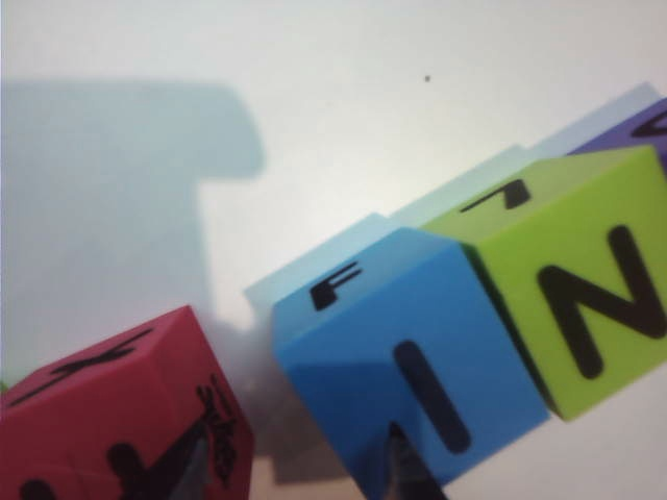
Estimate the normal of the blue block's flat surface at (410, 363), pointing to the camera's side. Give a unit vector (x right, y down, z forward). x=0.10, y=0.09, z=-0.99
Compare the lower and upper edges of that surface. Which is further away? Lower
